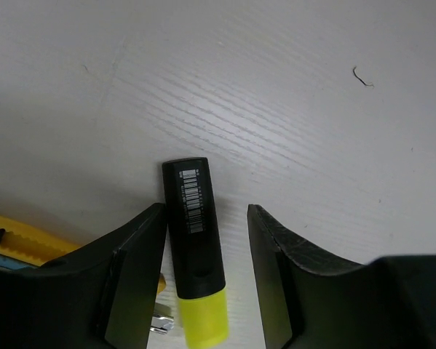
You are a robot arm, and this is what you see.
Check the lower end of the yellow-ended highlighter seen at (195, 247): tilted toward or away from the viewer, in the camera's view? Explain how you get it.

Ends: lower (208, 347); upper (184, 159)
Axis, upper to lower (right, down, forward): (0.11, 0.98, 0.15)
Result: away from the viewer

